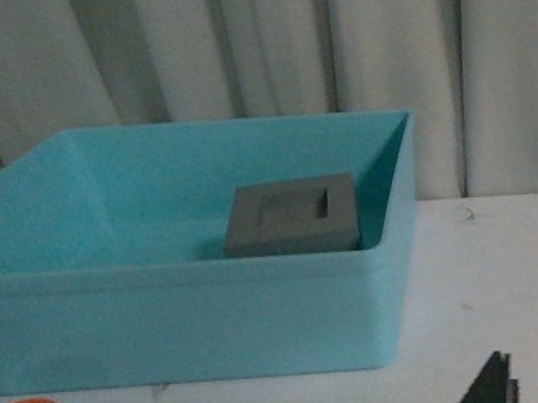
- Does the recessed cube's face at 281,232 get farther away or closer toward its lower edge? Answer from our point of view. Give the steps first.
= Normal (right, down, forward): [-0.20, -0.86, -0.47]
Result: Closer
